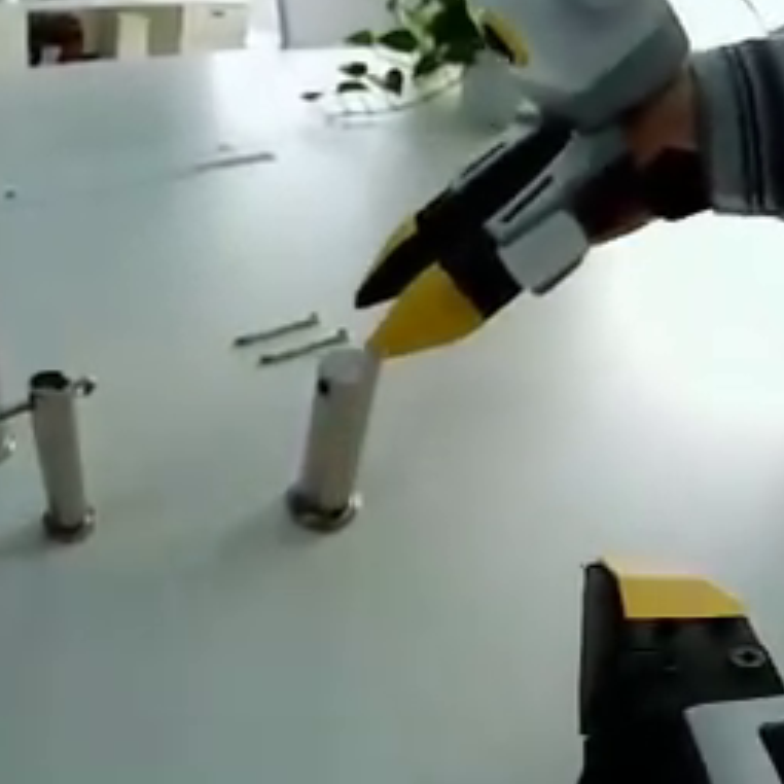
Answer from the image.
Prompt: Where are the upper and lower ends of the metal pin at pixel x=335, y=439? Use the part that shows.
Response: x=352, y=347 and x=316, y=530

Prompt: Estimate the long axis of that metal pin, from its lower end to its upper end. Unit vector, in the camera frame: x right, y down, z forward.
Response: x=0.18, y=-0.80, z=-0.57

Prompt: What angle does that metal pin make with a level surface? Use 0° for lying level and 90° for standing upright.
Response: 90 deg.

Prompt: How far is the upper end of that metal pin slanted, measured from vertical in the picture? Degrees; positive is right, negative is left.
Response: 11

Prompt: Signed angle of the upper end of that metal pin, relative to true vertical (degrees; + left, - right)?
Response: 0

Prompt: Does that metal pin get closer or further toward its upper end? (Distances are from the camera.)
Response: Closer.

